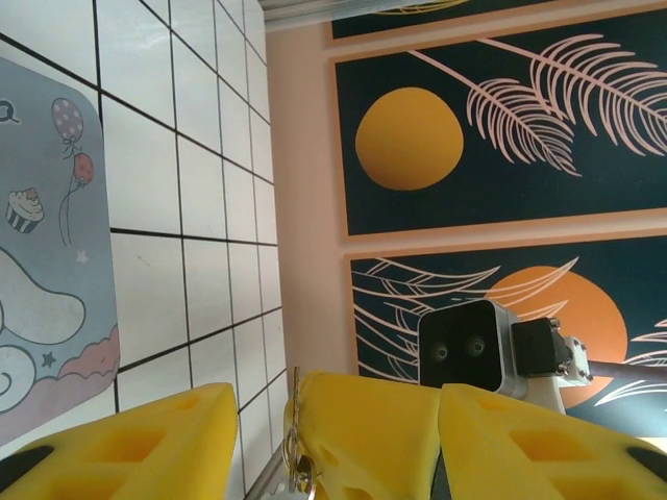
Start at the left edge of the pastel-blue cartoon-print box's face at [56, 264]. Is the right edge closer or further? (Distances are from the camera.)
Further
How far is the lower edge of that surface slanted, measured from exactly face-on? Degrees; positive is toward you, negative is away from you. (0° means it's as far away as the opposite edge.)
4
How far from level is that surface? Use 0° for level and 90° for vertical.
1°
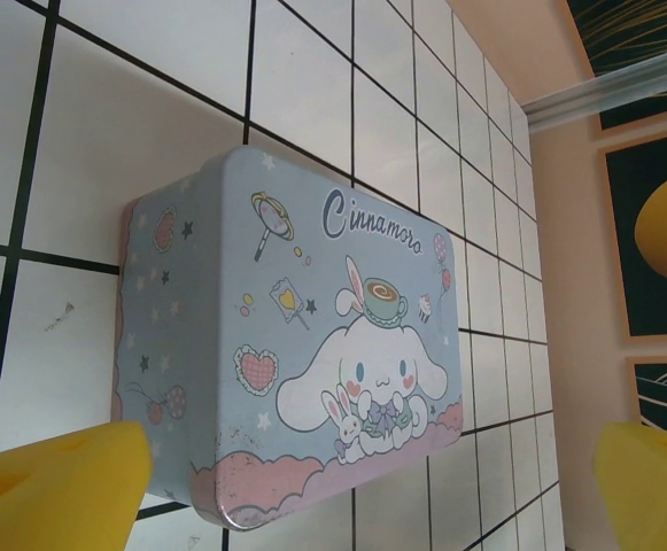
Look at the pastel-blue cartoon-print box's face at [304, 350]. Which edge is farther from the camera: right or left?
Right
